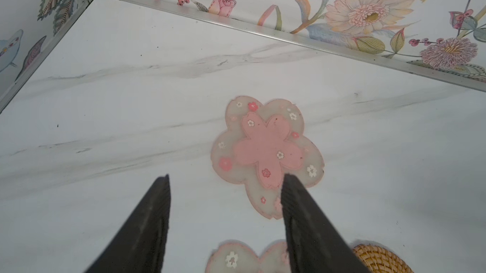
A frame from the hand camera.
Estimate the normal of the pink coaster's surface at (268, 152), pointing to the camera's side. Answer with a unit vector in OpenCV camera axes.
x=0.19, y=-0.36, z=-0.91
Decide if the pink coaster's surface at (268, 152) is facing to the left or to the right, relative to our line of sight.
to the right
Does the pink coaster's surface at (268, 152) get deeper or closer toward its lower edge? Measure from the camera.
closer
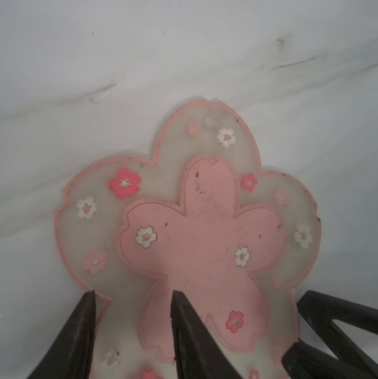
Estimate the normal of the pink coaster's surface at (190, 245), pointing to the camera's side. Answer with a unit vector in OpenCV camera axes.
x=0.47, y=-0.05, z=-0.88
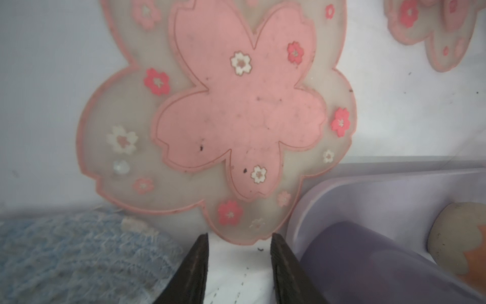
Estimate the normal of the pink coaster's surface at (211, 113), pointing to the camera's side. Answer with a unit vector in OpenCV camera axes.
x=0.36, y=0.24, z=-0.90
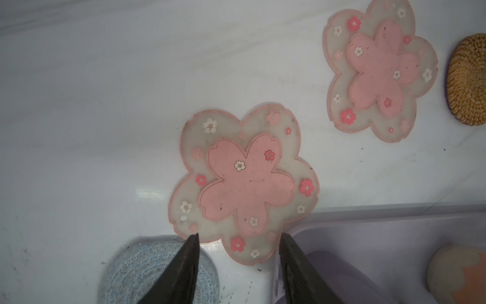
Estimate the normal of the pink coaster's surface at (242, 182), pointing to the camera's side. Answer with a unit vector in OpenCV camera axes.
x=0.20, y=0.10, z=-0.97
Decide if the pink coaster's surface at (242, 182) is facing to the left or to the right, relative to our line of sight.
to the right
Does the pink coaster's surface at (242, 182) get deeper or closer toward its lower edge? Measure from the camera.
deeper
